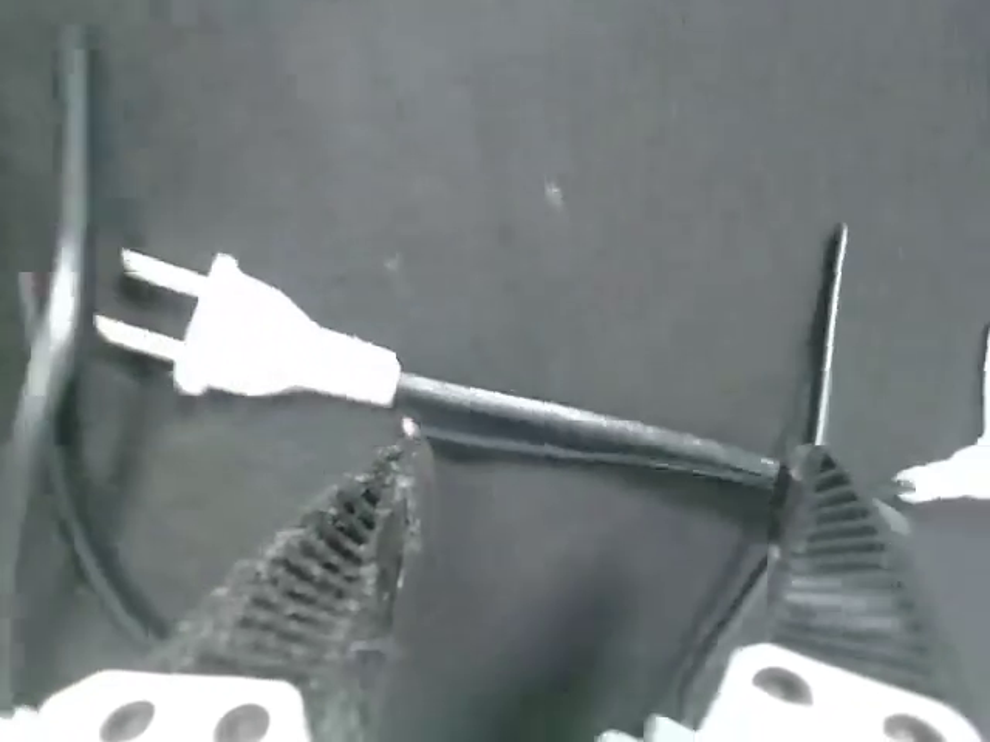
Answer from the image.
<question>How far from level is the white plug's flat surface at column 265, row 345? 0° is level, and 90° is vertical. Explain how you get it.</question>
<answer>Normal (right, down, forward): [0.32, -0.01, -0.95]
Up: [0.32, 0.01, -0.95]
Result: 1°.</answer>
